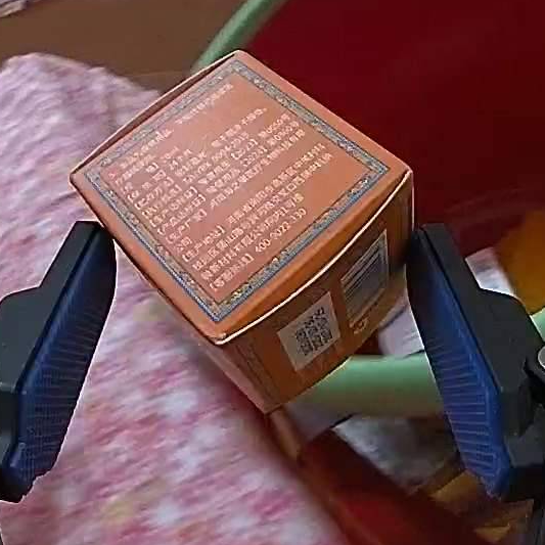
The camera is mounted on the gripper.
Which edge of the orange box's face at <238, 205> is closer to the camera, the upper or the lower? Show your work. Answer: Normal (right, down, forward): [-0.17, -0.36, -0.92]
Result: The lower edge.
